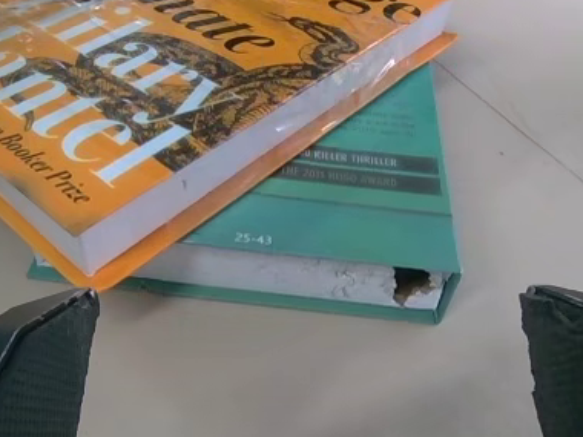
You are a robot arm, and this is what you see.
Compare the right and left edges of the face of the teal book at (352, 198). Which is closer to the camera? Left
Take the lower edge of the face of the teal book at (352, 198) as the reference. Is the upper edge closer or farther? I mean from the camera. Farther
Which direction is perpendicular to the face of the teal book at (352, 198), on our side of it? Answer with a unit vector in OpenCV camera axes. x=0.08, y=-0.69, z=-0.72
